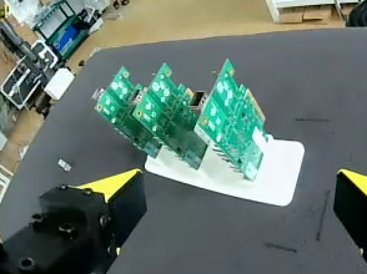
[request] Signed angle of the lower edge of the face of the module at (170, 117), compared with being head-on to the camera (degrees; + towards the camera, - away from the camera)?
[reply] -5
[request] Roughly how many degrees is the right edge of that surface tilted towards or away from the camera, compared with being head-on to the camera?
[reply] 45° away from the camera
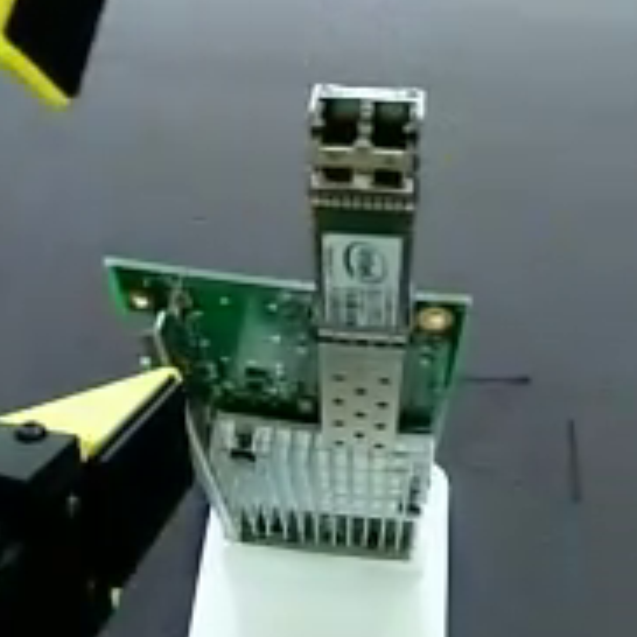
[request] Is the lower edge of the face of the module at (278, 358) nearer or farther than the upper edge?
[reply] Farther
